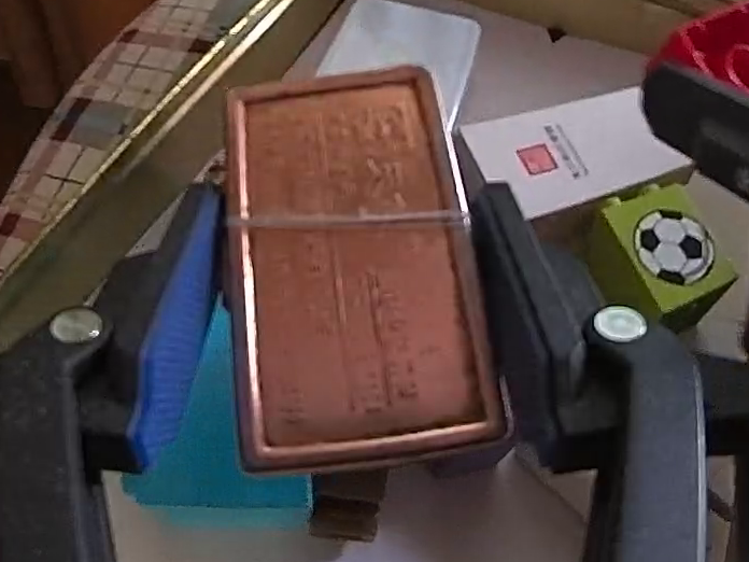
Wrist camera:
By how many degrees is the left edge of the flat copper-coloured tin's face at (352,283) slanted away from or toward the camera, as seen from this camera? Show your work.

Normal (right, down, forward): (-0.03, -0.34, -0.94)
Result: Away by 4 deg

